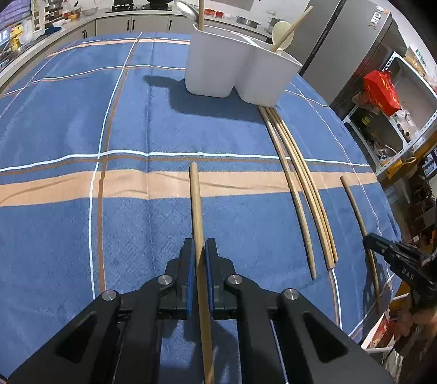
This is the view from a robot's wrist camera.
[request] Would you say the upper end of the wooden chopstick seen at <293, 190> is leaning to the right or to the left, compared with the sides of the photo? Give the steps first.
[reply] Ends: upper <259, 105>; lower <313, 279>
Result: left
